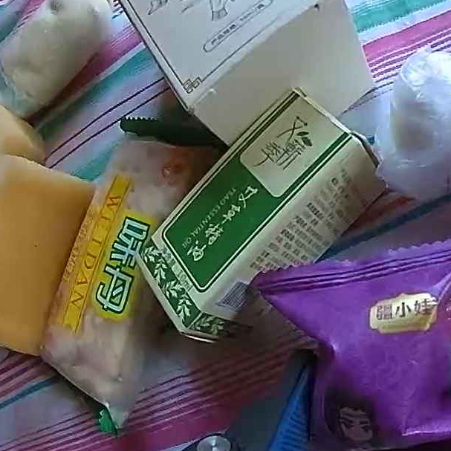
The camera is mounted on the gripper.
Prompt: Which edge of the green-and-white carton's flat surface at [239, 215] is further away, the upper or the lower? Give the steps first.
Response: Normal (right, down, forward): x=-0.51, y=-0.27, z=-0.82
Result: the upper edge

